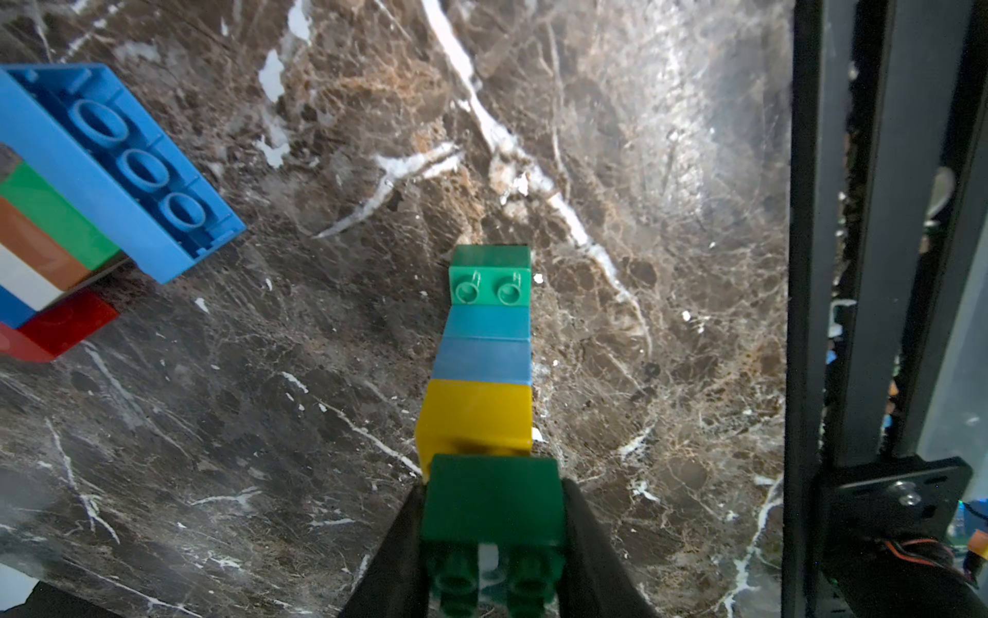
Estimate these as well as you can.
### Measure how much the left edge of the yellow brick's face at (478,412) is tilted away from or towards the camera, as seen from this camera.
away by 4 degrees

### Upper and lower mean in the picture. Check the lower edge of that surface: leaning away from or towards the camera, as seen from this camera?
towards

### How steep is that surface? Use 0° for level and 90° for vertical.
85 degrees

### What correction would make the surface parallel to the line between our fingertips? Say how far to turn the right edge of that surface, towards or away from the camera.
turn it away from the camera by 2 degrees

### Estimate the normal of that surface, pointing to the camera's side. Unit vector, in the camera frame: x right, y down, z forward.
x=-0.03, y=-0.77, z=-0.64

